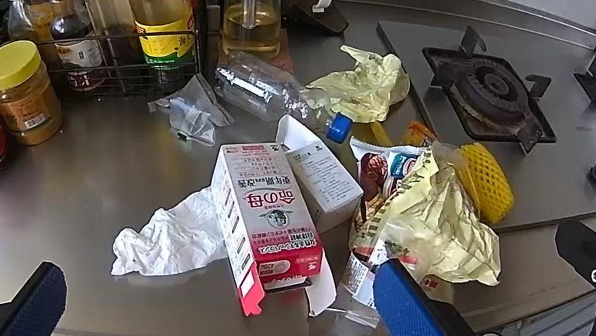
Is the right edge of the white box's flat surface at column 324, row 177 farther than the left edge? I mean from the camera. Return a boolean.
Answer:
True
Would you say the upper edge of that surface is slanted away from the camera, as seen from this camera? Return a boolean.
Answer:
True
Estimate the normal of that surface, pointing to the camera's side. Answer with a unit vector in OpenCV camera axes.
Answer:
[0.15, -0.60, -0.78]
